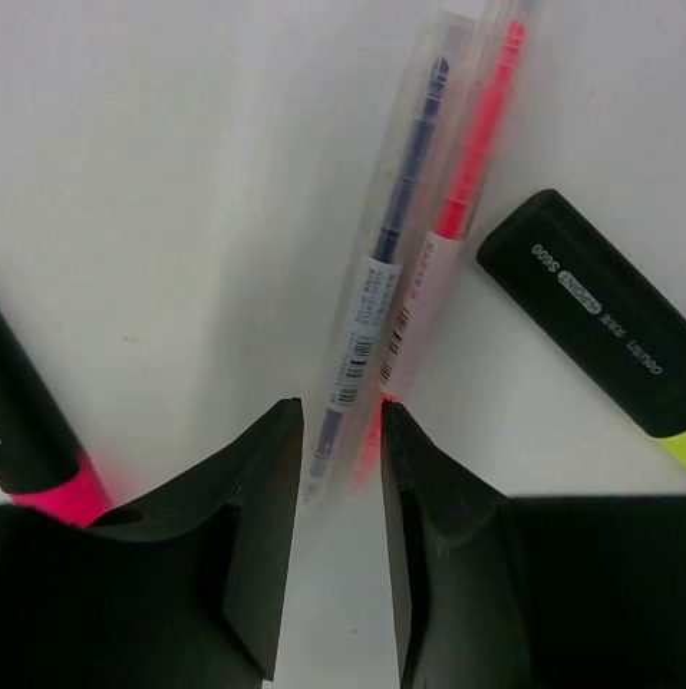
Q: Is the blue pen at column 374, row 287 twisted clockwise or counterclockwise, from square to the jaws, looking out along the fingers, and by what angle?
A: 16° clockwise
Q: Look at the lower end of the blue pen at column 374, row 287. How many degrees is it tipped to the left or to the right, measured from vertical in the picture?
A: 17° to the left
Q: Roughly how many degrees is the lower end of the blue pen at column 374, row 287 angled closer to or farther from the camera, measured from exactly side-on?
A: 30° farther from the camera
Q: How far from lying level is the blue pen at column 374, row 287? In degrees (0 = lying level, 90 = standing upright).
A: 1°
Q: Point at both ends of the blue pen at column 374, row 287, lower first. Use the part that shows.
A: column 308, row 499 and column 445, row 58
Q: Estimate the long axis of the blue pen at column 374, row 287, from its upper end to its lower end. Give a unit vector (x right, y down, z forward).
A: x=-0.24, y=0.81, z=0.53
